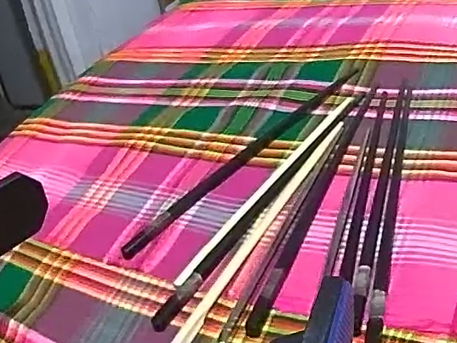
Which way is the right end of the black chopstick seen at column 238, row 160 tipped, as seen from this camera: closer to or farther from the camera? Farther from the camera
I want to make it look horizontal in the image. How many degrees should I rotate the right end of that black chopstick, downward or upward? Turn it 38 degrees downward
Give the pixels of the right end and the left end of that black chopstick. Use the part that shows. column 358, row 69 and column 122, row 255
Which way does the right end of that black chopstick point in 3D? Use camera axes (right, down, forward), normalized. (0.72, -0.56, 0.41)
